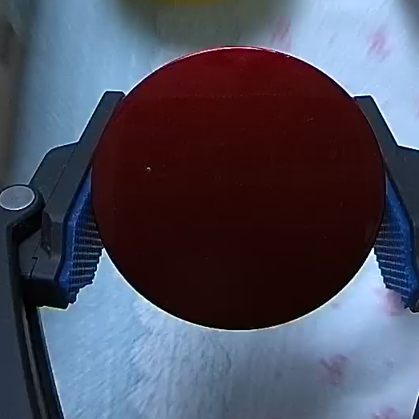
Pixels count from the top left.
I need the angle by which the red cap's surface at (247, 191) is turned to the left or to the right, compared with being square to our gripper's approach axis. To the right by 5 deg
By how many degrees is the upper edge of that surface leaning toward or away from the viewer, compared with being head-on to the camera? Toward the viewer by 9 deg
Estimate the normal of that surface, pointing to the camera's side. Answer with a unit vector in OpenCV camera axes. (0.02, 0.20, -0.98)
